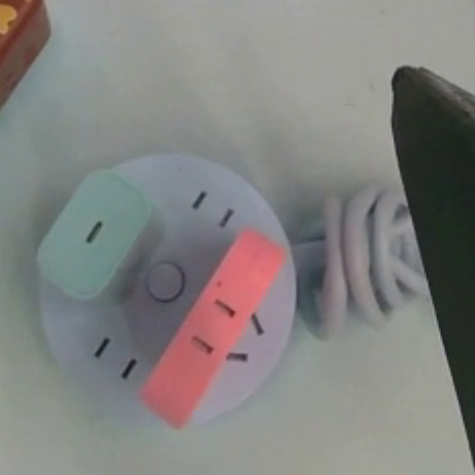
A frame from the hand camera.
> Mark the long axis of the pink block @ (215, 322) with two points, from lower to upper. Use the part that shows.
(158, 413) and (269, 237)
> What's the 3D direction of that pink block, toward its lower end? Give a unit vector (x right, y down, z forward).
x=-0.55, y=0.83, z=-0.07
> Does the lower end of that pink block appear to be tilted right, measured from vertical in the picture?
no
